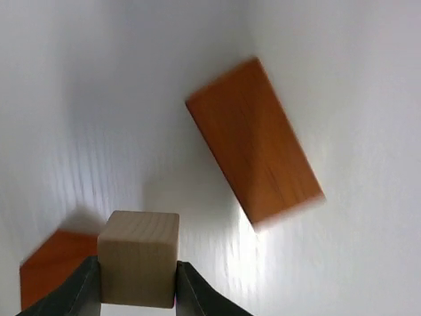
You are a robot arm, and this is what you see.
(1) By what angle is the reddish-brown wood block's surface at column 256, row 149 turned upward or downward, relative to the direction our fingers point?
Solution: up by 28 degrees
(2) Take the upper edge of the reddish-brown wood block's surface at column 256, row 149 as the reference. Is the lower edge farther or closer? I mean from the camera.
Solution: farther
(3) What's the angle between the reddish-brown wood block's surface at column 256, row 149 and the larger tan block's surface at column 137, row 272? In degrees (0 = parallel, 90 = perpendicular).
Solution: 1 degree
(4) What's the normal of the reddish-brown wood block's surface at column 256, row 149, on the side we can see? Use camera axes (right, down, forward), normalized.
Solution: [0.04, 0.19, -0.98]
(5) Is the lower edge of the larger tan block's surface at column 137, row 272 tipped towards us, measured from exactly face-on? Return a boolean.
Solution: false
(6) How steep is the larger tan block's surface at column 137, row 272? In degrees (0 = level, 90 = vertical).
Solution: 2 degrees
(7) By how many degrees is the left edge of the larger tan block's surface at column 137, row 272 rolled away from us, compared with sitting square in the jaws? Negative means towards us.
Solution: 8
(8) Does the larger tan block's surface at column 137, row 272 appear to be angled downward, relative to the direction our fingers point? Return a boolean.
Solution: false
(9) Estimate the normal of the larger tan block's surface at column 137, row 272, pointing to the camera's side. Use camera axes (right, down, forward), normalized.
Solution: [0.05, 0.19, -0.98]
